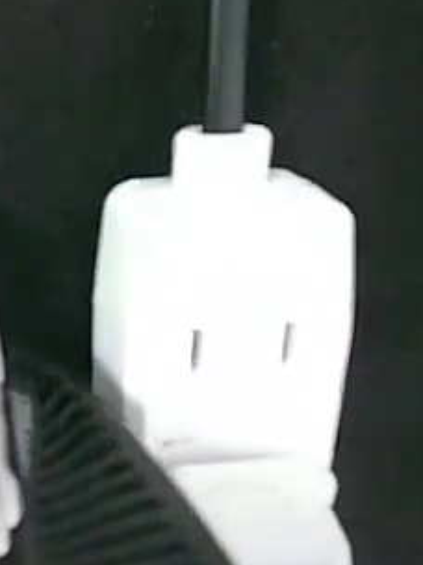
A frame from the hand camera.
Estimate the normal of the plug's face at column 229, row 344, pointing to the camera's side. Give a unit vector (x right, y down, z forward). (0.23, 0.38, -0.90)
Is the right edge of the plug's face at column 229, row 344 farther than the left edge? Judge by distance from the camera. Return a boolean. true
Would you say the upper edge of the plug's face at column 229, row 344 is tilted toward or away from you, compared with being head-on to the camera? toward
